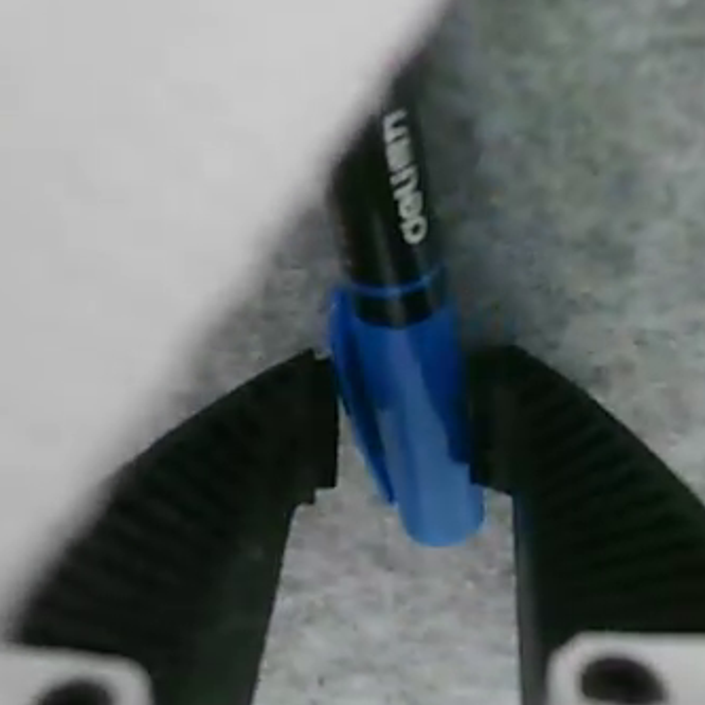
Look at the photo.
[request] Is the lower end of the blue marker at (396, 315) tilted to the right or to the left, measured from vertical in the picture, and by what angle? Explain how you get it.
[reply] Ends: lower (426, 548); upper (369, 95)
Result: 7° right
